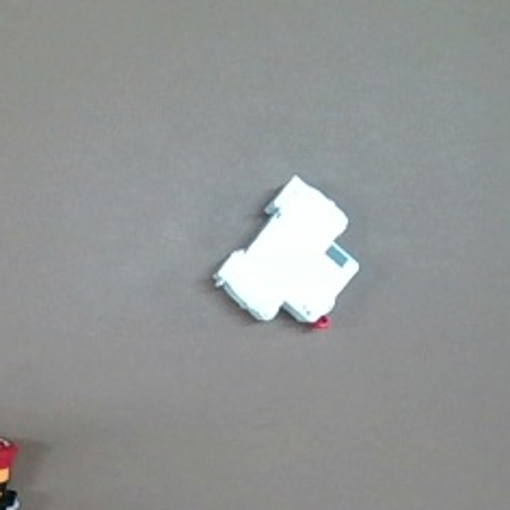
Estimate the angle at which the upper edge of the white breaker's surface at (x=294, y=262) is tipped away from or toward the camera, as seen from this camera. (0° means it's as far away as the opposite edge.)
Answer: 3 deg away from the camera
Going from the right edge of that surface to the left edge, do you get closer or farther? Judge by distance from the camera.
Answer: Closer
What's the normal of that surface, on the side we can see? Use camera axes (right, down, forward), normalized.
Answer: [0.15, -0.06, -0.99]
